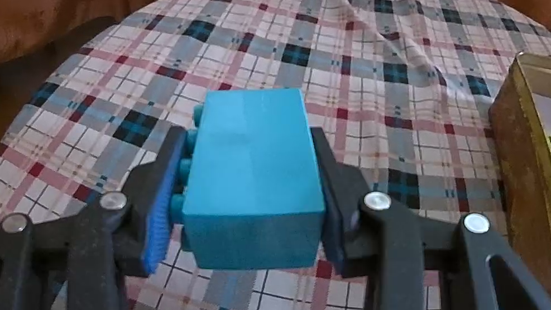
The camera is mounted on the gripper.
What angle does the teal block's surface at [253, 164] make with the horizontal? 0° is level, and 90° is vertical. 15 degrees
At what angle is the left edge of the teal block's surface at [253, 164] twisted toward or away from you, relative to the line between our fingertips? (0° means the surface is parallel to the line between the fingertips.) Away from me by 4 degrees
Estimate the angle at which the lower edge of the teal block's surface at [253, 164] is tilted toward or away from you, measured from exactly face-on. Toward me by 44 degrees
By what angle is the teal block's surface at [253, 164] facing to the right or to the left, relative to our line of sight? To the left by 3 degrees
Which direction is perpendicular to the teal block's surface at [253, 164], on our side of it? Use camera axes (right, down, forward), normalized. [-0.01, -0.72, -0.70]
